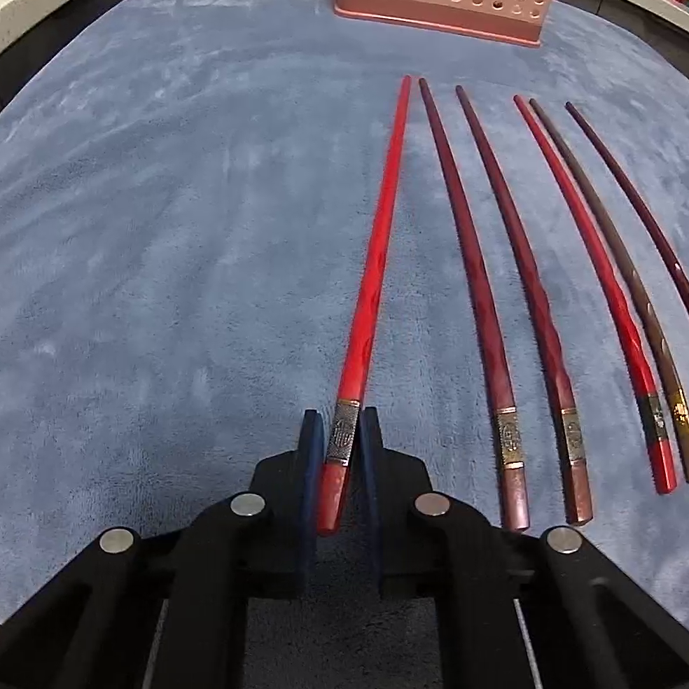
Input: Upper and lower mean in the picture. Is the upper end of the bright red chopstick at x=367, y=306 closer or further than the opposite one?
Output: Further.
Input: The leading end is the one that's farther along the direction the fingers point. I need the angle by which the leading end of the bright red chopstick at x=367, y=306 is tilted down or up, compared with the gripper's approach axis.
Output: Up by 43 degrees.
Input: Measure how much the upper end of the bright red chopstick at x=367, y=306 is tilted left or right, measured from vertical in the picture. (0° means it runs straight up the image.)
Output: Right by 10 degrees.
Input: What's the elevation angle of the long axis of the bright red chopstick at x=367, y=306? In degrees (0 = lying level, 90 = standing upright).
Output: 0 degrees.
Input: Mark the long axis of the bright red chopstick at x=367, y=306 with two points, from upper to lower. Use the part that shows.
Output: x=407, y=75 and x=322, y=535
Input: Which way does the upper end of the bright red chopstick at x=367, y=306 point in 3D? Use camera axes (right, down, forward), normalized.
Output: x=0.18, y=-0.87, z=0.45
